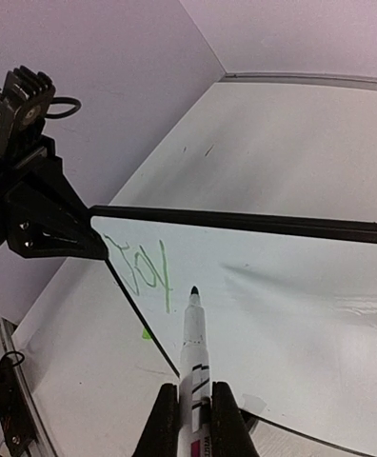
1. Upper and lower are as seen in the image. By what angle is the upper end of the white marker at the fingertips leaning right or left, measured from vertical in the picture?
0 degrees
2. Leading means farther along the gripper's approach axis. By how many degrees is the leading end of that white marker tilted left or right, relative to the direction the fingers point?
0 degrees
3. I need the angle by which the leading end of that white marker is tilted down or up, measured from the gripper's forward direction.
down by 5 degrees
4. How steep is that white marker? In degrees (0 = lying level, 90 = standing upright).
25 degrees
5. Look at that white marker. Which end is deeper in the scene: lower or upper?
upper
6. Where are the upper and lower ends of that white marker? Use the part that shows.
(194, 287) and (195, 456)
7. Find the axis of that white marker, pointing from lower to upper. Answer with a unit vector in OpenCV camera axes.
(0.02, -0.36, 0.93)
